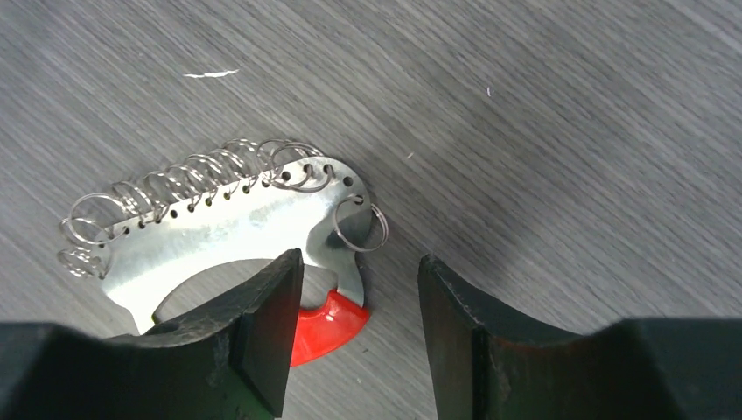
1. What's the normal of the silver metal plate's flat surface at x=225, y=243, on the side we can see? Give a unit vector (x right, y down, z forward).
(-0.21, 0.21, -0.96)
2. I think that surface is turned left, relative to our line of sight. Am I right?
yes
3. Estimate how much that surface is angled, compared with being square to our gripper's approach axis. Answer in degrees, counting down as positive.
-37
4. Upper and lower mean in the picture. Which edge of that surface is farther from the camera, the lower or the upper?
the lower edge
